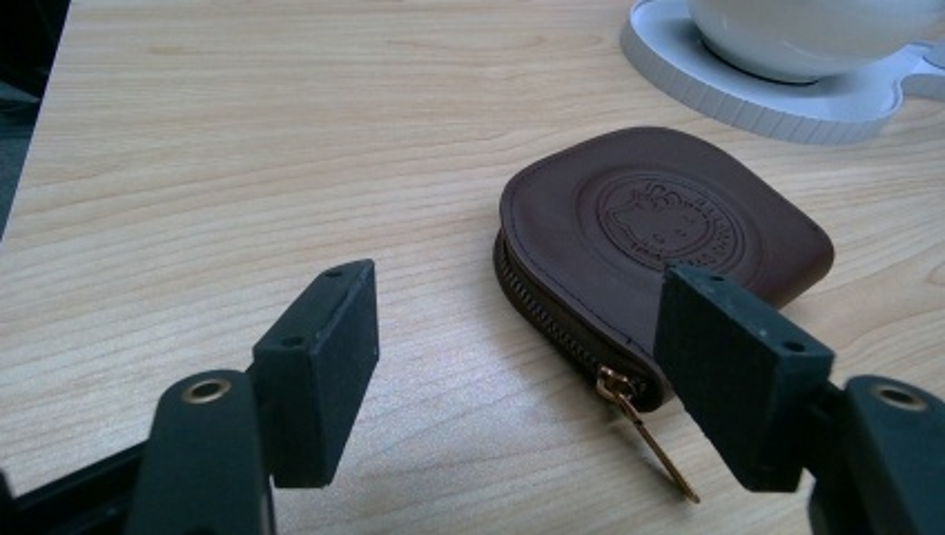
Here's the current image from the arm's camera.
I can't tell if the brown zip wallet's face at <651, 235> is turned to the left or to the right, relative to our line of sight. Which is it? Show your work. Normal (right, down, forward): [0.12, -0.61, -0.78]
Result: Right
